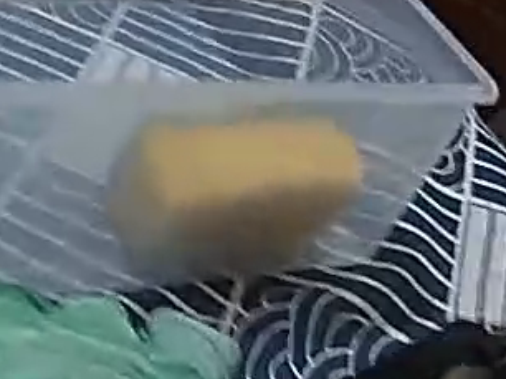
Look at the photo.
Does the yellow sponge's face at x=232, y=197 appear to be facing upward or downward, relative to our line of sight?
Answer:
downward
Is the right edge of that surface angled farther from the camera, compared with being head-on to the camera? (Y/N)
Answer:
Y
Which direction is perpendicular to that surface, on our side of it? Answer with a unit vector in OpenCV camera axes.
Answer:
(0.43, 0.74, -0.52)
